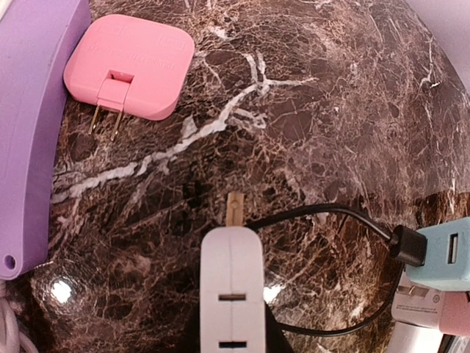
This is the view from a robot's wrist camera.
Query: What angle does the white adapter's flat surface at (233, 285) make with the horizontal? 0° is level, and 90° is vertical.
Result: 20 degrees.
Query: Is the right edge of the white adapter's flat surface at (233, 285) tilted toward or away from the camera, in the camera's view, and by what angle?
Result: Away from the camera by 2 degrees.
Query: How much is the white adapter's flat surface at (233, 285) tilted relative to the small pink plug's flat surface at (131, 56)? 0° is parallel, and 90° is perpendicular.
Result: 22 degrees.
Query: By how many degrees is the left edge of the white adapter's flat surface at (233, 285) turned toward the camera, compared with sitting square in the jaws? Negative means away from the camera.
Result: 3
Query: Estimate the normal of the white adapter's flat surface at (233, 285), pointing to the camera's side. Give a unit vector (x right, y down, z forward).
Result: (0.05, -0.41, -0.91)
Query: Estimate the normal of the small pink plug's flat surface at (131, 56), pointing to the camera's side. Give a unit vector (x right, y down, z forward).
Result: (0.31, -0.13, -0.94)
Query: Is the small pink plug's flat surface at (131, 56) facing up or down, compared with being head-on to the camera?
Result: Up.
